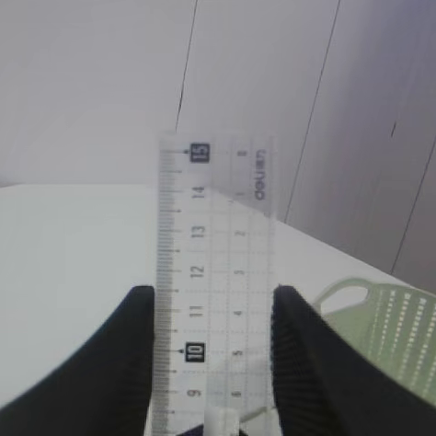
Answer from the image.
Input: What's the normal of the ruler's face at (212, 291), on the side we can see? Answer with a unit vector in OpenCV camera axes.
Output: (0.09, -0.01, -1.00)
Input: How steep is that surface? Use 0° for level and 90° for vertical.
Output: 72°
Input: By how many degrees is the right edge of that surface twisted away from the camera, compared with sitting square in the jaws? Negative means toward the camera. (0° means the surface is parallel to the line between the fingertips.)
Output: 4
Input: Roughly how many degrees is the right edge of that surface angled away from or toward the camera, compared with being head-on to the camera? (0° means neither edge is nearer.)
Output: 5° away
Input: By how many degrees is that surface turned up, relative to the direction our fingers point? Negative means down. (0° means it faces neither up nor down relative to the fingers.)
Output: 24
